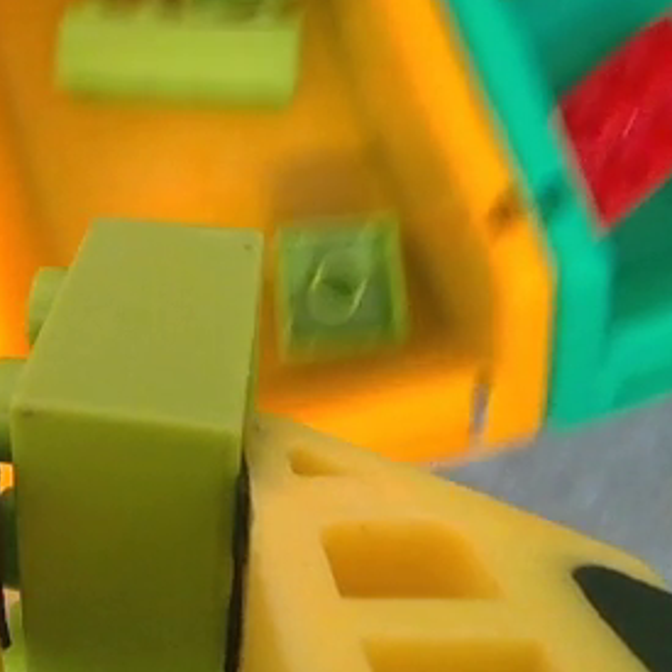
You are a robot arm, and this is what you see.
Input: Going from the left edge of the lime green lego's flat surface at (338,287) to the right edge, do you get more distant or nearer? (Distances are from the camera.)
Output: more distant
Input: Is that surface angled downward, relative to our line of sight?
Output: yes
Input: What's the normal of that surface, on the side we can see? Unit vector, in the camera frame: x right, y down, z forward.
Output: (0.14, 0.20, -0.97)
